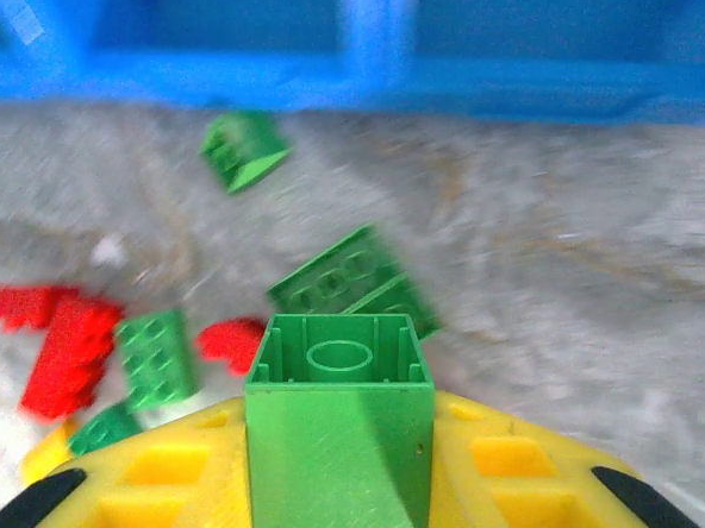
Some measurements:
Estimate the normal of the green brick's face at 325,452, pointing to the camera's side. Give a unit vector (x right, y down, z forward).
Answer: x=0.04, y=0.17, z=-0.98
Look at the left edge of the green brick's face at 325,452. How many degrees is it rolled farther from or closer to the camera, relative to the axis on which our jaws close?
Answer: 0 degrees
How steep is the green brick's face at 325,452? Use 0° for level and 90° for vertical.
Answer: 14 degrees
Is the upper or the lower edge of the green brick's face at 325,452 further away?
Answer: the lower edge
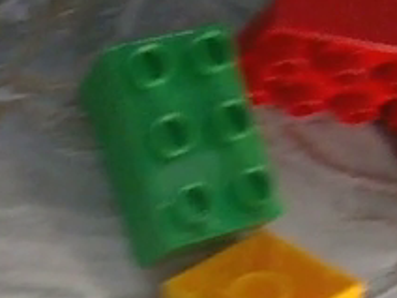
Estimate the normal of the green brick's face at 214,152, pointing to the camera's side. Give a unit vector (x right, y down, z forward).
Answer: x=0.39, y=-0.35, z=-0.85
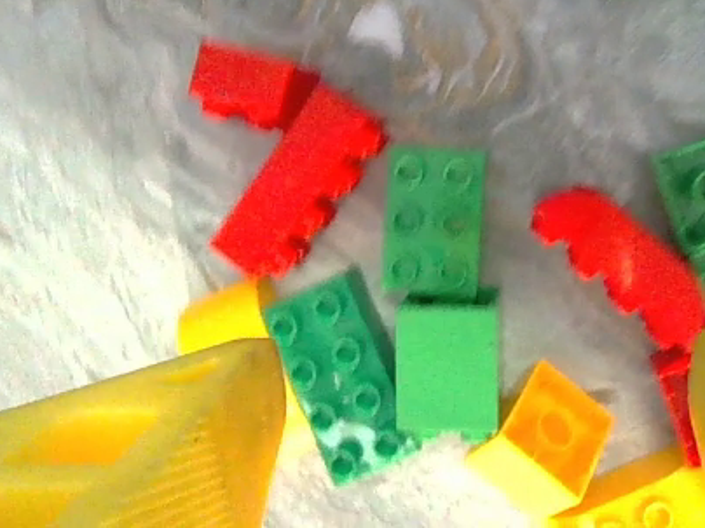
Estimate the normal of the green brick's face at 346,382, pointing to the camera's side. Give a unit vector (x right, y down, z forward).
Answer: x=-0.27, y=0.13, z=-0.96
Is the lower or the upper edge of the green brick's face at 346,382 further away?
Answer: the lower edge
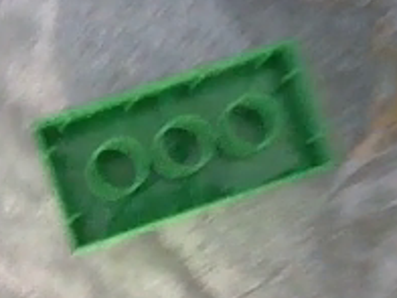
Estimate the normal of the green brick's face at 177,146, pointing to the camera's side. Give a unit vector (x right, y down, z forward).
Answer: x=0.04, y=-0.14, z=-0.99
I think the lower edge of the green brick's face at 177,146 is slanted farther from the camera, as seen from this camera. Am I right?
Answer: no
